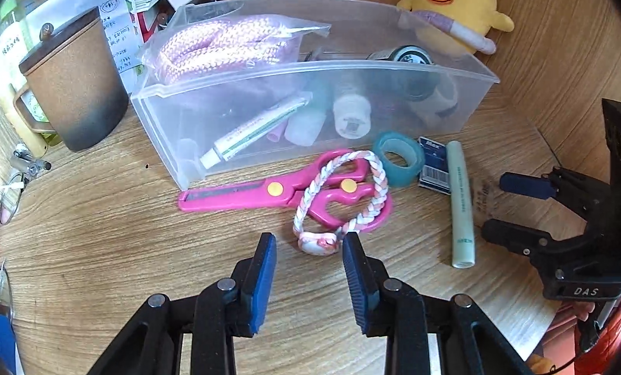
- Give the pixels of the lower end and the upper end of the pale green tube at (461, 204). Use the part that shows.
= (463, 268) and (452, 141)
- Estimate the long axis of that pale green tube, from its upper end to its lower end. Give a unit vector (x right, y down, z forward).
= x=-0.27, y=0.80, z=-0.53
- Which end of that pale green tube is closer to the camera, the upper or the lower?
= the lower end
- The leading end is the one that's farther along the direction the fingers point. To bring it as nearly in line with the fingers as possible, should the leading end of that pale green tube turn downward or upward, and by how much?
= turn it downward by 40 degrees
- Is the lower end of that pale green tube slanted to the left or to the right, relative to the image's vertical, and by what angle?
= to the right by 5 degrees
